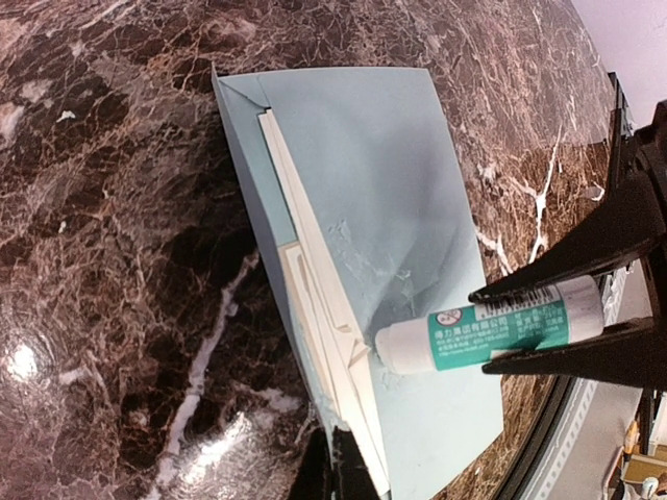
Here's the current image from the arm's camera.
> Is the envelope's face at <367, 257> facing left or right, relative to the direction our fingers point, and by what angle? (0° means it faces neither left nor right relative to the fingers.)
34° right
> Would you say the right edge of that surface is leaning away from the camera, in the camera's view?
Yes
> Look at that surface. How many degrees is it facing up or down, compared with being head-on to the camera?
1° up
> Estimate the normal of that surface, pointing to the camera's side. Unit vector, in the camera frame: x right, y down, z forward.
(0.52, -0.03, -0.85)
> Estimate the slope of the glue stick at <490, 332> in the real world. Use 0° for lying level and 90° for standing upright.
54°
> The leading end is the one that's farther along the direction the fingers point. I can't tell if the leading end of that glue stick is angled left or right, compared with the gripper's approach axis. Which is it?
Left
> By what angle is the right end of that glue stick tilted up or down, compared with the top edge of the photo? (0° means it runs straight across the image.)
13° up
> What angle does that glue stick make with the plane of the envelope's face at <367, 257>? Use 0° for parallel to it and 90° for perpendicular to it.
54°
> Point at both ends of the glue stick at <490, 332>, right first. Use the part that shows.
<601, 303> and <377, 355>
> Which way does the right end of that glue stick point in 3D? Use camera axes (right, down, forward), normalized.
(0.88, -0.26, -0.41)
